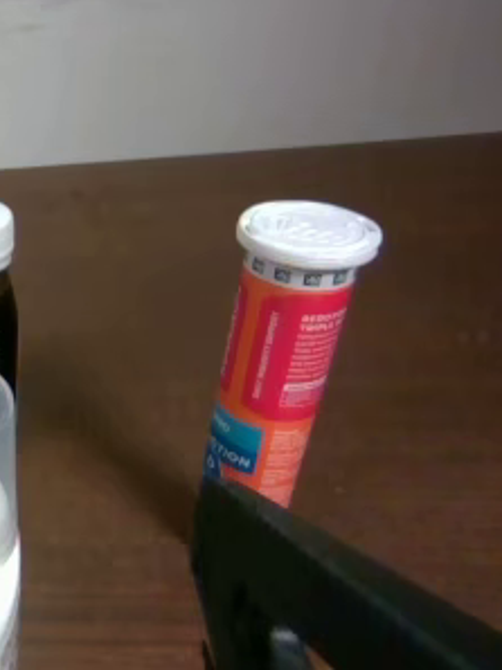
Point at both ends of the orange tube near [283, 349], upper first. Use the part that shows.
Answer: [320, 202] and [246, 494]
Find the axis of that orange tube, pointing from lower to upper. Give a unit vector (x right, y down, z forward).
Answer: x=0.17, y=-0.79, z=-0.60
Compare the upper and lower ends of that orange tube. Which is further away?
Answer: lower
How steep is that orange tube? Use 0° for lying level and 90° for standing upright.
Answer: 87 degrees
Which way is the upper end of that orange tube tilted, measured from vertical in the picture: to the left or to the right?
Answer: right
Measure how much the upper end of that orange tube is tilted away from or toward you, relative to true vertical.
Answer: 3 degrees toward
